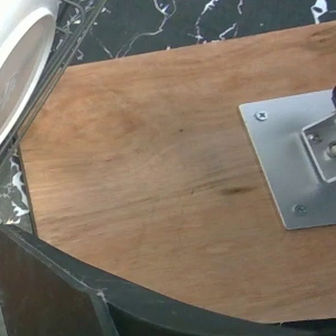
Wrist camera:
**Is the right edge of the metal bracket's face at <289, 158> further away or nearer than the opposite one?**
further away

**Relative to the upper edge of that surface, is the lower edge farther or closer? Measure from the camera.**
closer

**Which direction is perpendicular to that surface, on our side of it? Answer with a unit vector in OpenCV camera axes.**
[0.32, -0.29, -0.90]

